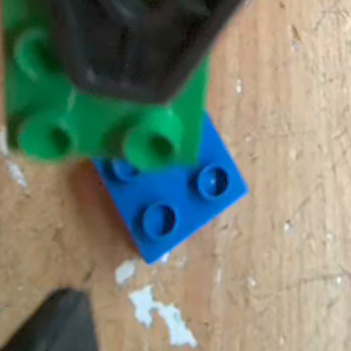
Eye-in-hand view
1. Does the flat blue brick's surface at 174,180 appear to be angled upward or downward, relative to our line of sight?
down
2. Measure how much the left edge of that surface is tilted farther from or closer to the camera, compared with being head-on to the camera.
farther by 3 degrees
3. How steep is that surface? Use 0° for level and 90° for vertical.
16 degrees
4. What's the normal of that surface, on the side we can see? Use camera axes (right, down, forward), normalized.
x=-0.04, y=0.21, z=-0.98
